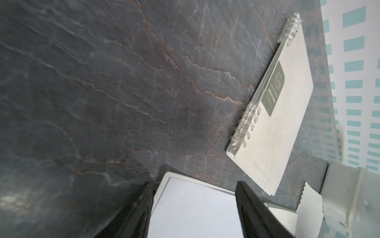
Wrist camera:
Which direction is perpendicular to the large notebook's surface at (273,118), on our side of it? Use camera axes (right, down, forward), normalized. x=0.60, y=0.14, z=-0.79
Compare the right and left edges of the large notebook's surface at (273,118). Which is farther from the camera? Right
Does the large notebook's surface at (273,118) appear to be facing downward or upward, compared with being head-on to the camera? Down
